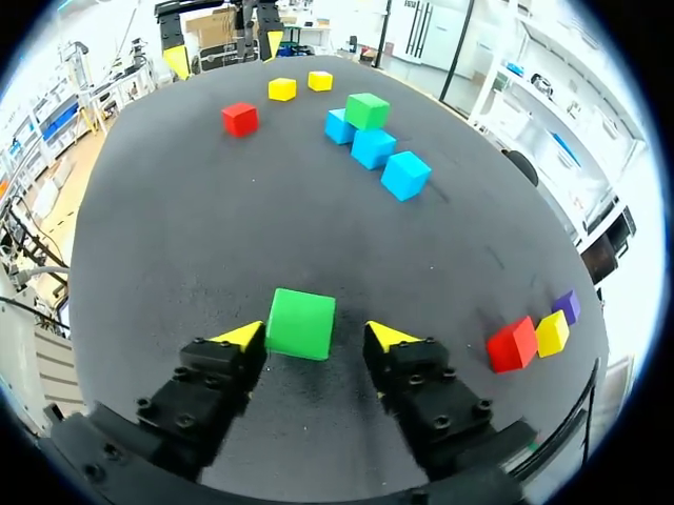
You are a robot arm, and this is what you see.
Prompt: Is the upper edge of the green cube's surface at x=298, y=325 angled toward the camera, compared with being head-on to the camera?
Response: No

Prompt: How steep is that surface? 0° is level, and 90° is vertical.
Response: 4°

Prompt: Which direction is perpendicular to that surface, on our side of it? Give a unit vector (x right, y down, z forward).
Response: (0.22, -0.46, -0.86)

